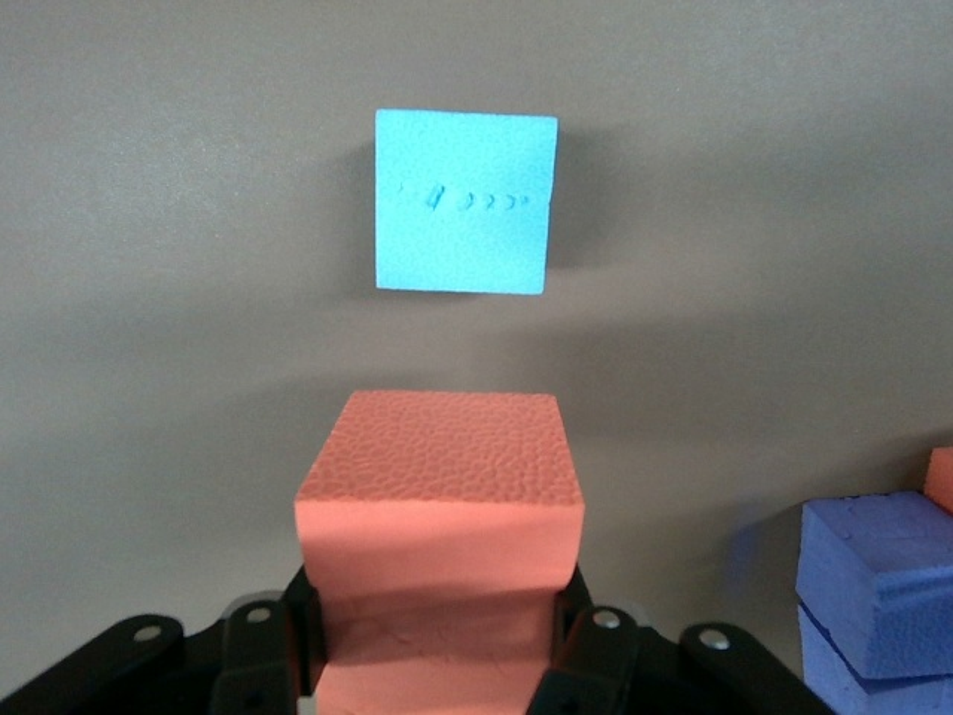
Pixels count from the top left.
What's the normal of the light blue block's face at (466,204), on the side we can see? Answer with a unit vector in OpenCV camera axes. x=-0.01, y=0.30, z=-0.95
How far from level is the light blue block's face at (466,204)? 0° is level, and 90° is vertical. 1 degree.
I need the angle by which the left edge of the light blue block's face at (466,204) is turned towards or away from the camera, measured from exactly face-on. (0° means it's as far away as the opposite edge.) Away from the camera by 1 degree.
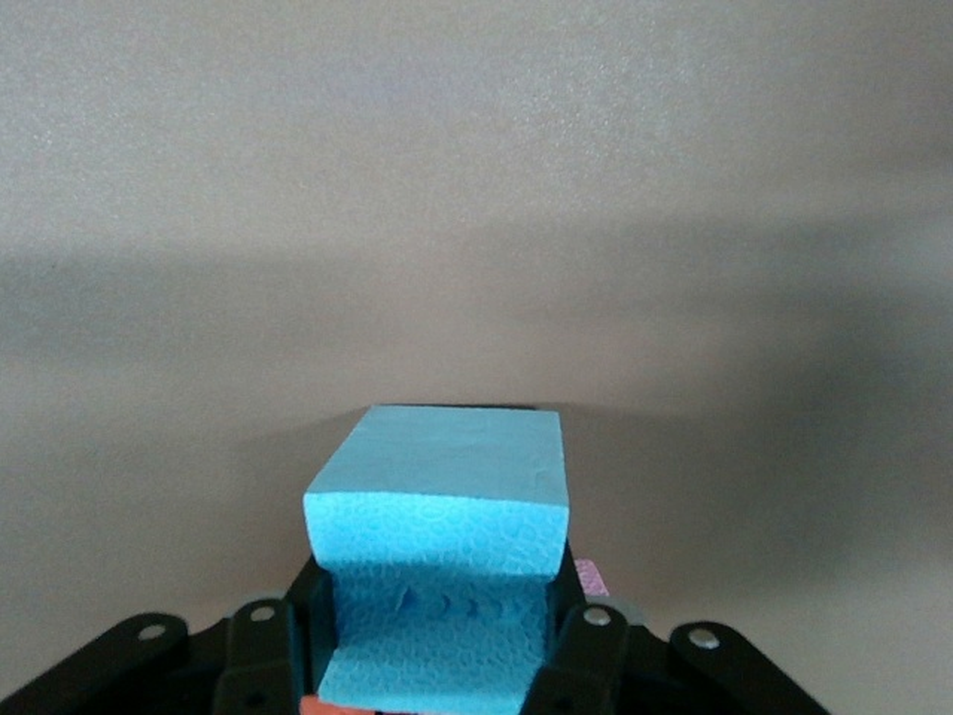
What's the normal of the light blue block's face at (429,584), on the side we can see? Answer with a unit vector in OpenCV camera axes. x=-0.07, y=0.20, z=-0.98
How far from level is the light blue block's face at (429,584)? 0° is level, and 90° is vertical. 11 degrees.
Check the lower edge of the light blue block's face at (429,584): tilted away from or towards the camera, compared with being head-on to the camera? Away from the camera.
